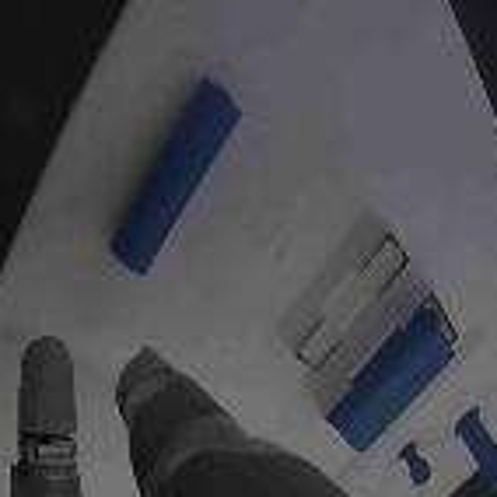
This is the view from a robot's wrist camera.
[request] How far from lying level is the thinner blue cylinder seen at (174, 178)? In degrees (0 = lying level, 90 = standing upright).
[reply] 2 degrees
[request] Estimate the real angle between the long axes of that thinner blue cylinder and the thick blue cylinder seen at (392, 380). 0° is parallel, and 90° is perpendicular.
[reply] 3 degrees
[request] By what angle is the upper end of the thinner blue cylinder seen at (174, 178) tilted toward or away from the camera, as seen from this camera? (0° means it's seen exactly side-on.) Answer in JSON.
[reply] {"direction": "toward", "degrees": 7}
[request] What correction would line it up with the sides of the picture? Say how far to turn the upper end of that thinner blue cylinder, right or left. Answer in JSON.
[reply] {"turn": "left", "degrees": 30}
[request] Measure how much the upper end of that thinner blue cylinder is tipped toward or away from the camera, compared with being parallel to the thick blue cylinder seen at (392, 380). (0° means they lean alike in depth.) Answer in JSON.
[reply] {"direction": "away", "degrees": 3}
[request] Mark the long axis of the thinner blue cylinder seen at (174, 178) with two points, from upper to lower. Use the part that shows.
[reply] (225, 92) and (125, 264)
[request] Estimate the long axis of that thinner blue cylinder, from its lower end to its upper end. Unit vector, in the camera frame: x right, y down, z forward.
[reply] x=0.63, y=-0.77, z=-0.11
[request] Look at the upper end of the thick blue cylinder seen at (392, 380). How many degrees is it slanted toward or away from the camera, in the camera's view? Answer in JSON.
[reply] {"direction": "toward", "degrees": 7}
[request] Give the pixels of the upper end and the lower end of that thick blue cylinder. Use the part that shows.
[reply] (443, 321) and (341, 437)
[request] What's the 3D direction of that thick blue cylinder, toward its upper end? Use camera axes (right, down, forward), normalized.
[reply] x=0.63, y=-0.76, z=-0.16
